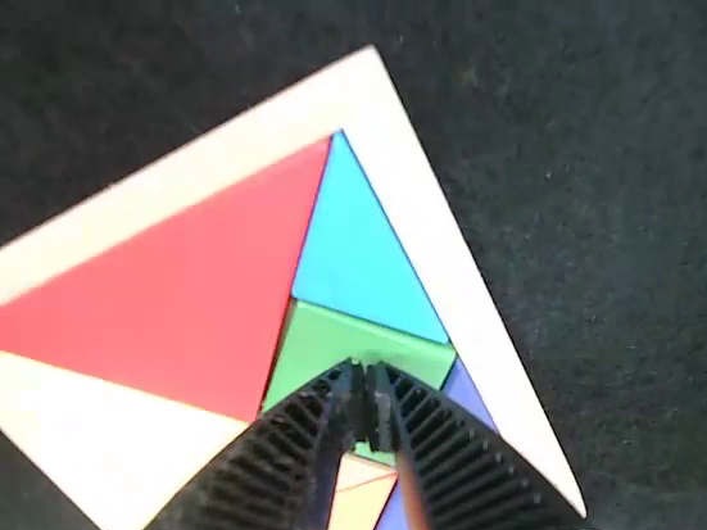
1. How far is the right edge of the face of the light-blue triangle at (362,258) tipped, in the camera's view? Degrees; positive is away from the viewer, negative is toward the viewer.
-4
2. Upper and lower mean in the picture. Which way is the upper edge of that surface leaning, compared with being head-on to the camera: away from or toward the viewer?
Toward the viewer.
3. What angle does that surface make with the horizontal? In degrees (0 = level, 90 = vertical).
1°.
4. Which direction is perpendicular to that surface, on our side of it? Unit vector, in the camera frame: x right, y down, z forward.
(-0.07, 0.41, -0.91)
